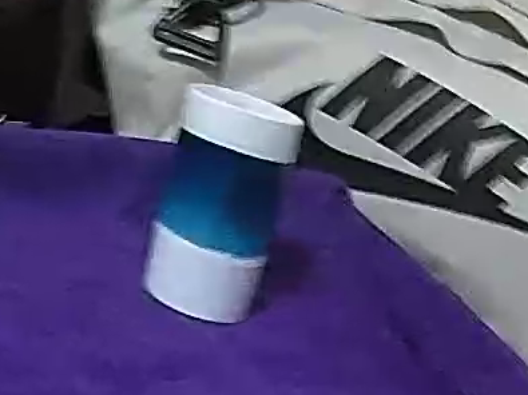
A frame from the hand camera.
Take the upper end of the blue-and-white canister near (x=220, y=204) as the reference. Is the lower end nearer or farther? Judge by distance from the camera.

farther

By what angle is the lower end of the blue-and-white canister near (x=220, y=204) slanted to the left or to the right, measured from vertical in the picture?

left by 15°

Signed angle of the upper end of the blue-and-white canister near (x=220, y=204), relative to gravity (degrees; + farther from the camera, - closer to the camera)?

2

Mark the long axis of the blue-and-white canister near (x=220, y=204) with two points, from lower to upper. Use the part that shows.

(x=189, y=314) and (x=248, y=94)

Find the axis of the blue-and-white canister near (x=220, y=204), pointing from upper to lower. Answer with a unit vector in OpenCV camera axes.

x=-0.31, y=0.92, z=0.26

